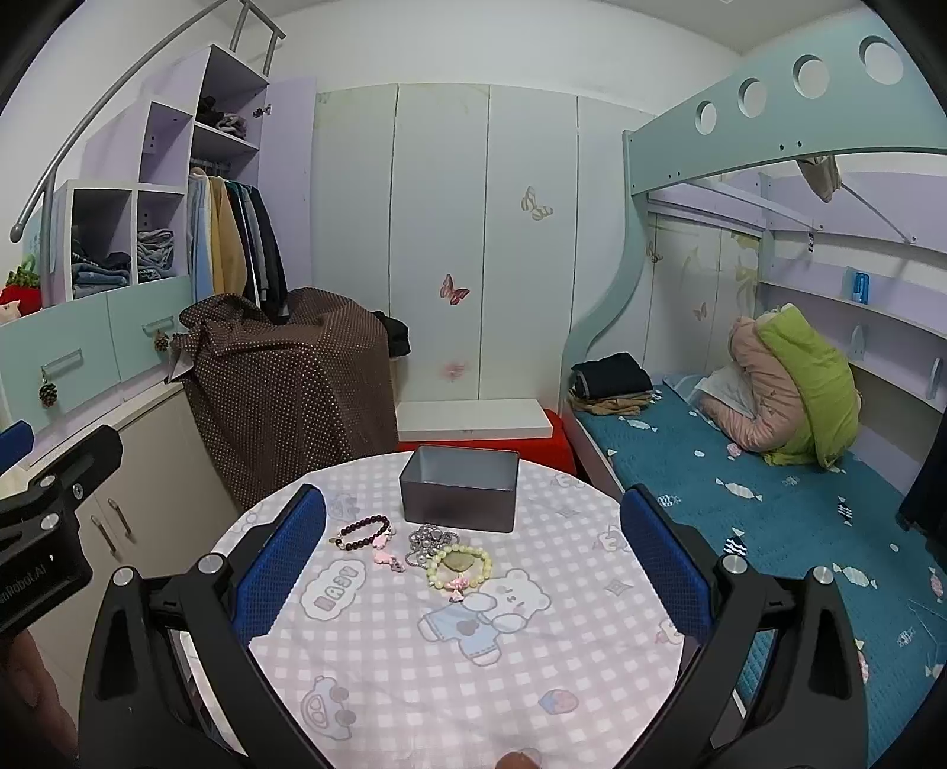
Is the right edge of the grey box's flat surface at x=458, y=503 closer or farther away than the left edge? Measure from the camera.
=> Closer
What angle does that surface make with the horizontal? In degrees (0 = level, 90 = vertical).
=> 90°
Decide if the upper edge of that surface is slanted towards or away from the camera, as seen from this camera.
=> Towards
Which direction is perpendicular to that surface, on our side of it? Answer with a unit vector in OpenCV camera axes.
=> x=-0.16, y=0.32, z=-0.93
